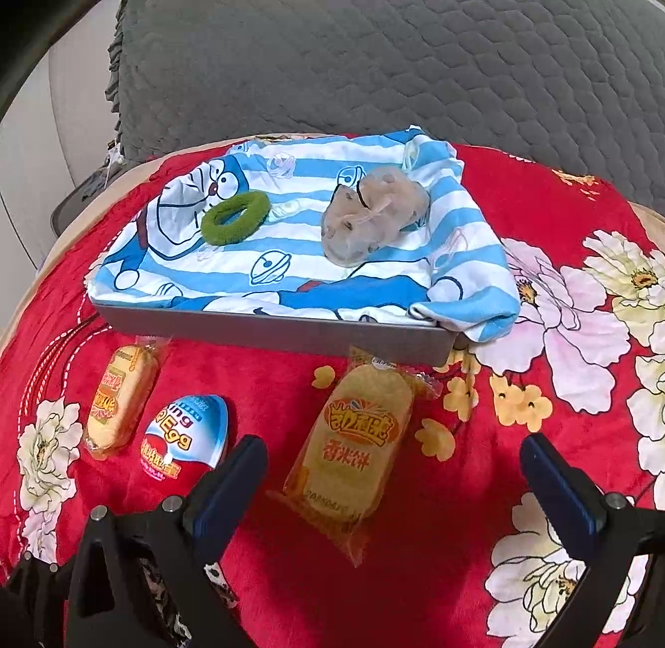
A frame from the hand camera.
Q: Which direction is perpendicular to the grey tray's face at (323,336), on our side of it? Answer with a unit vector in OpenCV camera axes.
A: (-0.21, 0.77, -0.60)
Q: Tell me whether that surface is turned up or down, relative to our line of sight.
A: down
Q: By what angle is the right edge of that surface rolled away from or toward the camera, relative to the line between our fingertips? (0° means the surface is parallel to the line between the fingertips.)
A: toward by 5°
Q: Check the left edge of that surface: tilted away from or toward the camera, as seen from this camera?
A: away
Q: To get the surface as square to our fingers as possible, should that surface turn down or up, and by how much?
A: turn it up by 40°
